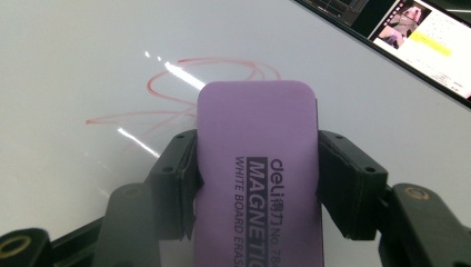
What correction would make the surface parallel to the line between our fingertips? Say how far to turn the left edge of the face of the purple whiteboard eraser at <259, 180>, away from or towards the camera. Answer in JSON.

{"turn": "towards", "degrees": 4}

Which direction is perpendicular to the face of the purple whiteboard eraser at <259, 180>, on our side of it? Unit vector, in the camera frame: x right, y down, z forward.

[-0.06, -0.03, -1.00]

